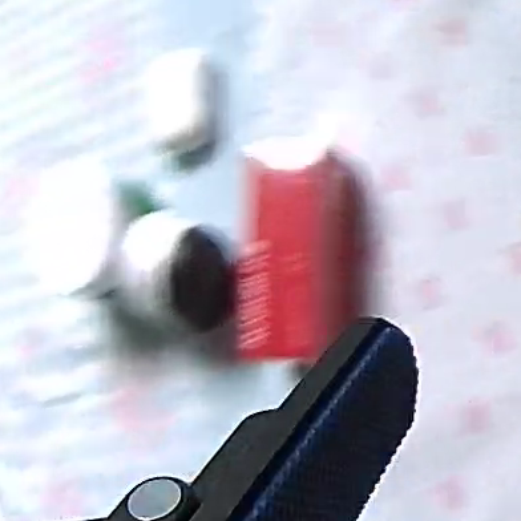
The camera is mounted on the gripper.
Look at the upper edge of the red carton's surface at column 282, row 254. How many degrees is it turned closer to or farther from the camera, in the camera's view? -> farther from the camera by 12°
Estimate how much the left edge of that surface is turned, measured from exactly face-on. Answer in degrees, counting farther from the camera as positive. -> 30
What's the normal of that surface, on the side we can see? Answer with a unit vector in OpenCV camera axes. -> (-0.51, -0.18, -0.84)
